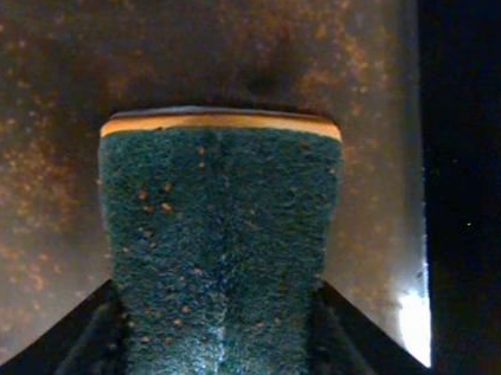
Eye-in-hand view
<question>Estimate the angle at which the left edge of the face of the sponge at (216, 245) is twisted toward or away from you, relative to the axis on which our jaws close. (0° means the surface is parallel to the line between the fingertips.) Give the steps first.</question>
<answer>Normal (right, down, forward): [0.13, 0.19, -0.97]
Line between the fingertips: [1.00, 0.01, 0.09]
Result: toward by 2°</answer>
